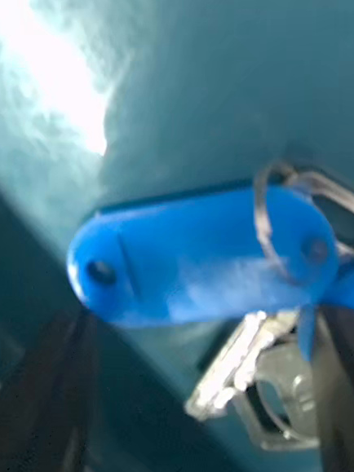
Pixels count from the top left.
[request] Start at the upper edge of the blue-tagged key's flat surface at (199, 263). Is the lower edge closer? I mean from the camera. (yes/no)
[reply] no
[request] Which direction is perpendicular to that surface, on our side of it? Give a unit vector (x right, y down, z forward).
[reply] (-0.09, 0.46, -0.89)
